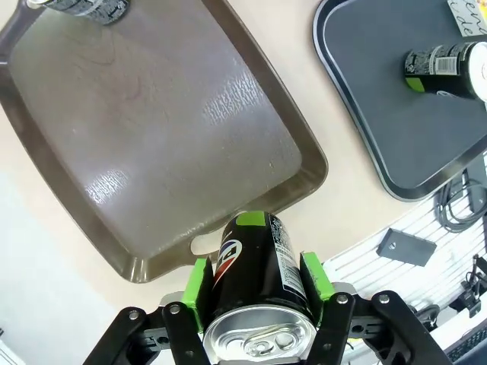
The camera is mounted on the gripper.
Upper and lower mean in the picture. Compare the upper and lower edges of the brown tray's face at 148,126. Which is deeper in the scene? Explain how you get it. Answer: Normal (right, down, forward): [0.00, 0.34, -0.94]
Result: lower
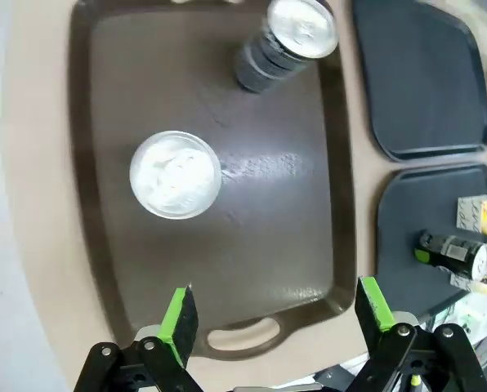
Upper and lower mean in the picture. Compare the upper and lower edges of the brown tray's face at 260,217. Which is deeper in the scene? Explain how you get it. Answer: Normal (right, down, forward): [0.27, 0.11, -0.96]
Result: lower
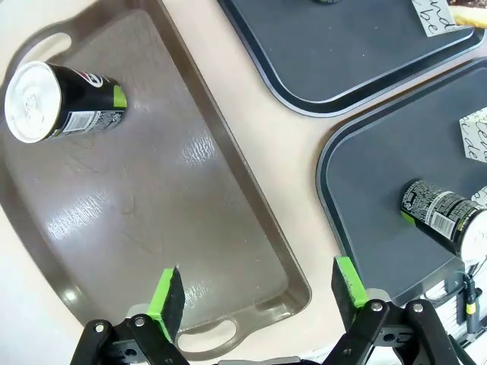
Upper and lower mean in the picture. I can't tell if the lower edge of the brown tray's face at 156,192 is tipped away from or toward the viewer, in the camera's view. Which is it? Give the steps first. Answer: Normal (right, down, forward): [0.03, 0.24, -0.97]
Result: away
